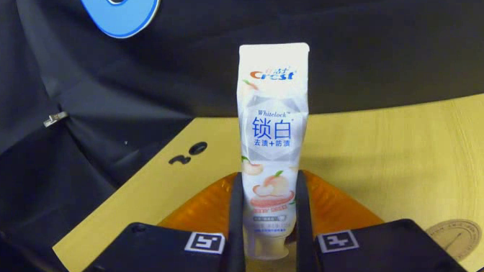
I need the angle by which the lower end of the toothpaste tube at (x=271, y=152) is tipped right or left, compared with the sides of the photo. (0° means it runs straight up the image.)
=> 0 deg
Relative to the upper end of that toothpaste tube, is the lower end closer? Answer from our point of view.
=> No
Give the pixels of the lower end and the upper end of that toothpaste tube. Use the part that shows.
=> (x=270, y=259) and (x=271, y=43)
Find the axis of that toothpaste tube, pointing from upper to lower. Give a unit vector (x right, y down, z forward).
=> [0.01, 0.97, 0.25]
